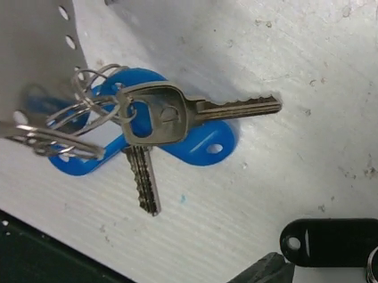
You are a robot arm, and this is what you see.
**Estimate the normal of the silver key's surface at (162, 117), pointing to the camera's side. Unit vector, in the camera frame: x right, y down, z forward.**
x=0.24, y=0.53, z=-0.81

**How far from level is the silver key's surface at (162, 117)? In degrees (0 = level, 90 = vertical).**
42°

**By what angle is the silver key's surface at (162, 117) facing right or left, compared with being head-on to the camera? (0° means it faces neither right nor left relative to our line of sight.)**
13° right

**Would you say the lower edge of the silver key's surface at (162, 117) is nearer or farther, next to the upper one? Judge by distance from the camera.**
Farther

